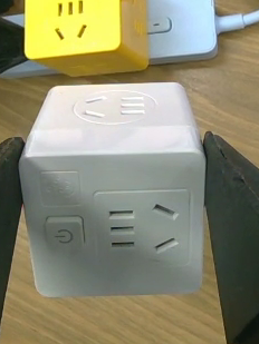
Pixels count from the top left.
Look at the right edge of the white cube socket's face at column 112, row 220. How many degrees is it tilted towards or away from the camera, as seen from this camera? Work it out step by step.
Normal (right, down, forward): x=-0.02, y=0.48, z=-0.88
Result: 4 deg towards

